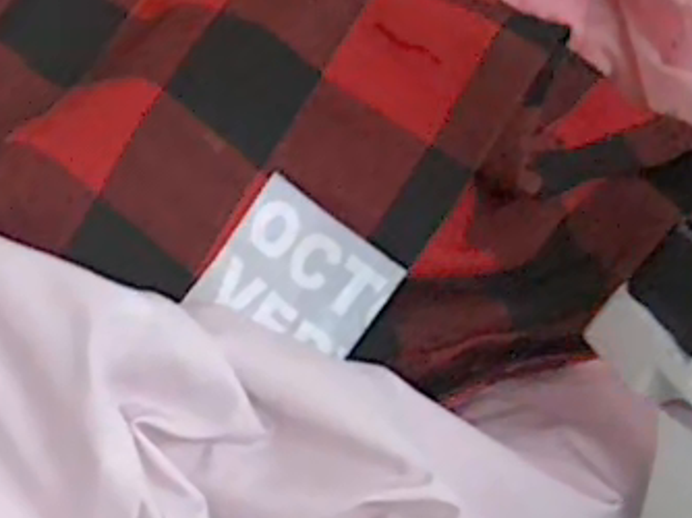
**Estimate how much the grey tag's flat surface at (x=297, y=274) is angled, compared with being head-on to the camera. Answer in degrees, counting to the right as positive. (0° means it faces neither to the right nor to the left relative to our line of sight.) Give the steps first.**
Normal (right, down, forward): x=0.34, y=-0.15, z=-0.93
Result: 18

